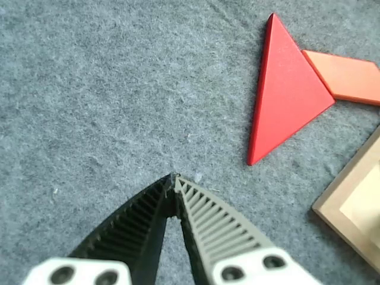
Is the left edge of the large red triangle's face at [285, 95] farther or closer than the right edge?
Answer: closer
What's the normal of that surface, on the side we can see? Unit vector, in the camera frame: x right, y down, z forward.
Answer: [0.10, -0.06, -0.99]
